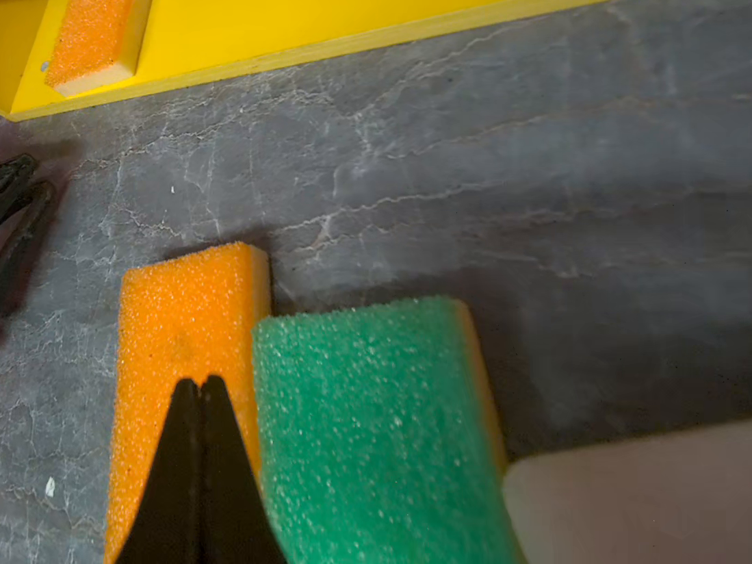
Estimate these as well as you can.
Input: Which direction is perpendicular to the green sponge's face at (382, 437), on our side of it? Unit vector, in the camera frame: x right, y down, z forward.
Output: (-0.34, -0.18, -0.92)
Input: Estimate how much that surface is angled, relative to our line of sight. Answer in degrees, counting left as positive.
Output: 20
